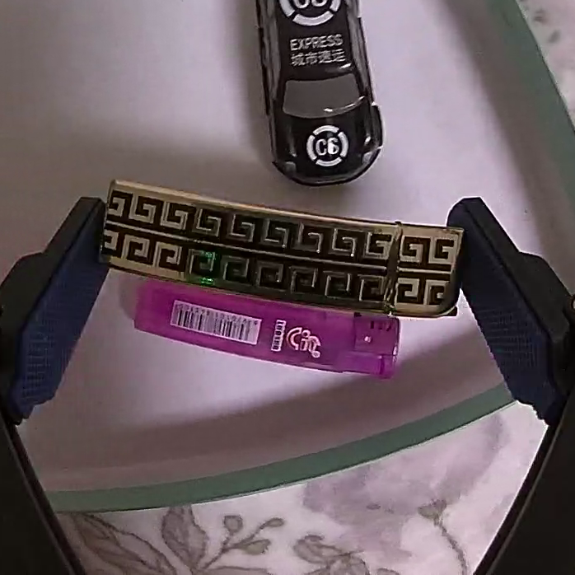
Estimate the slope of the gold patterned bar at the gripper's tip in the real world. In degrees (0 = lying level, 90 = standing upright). 1 deg
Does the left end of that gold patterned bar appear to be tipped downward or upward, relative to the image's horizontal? upward
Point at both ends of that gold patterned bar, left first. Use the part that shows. 102,220 and 460,279
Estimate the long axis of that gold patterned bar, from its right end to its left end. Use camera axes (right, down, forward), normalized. x=-0.99, y=-0.17, z=-0.01
